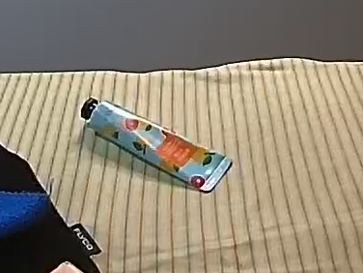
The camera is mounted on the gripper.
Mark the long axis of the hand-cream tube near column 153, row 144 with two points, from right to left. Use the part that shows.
column 224, row 181 and column 82, row 105
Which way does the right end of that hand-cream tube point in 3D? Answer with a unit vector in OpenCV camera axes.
(0.87, 0.45, -0.20)
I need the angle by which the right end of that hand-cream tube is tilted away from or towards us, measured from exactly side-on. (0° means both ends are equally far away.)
towards by 14°
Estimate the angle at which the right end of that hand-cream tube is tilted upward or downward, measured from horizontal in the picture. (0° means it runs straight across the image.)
down by 28°
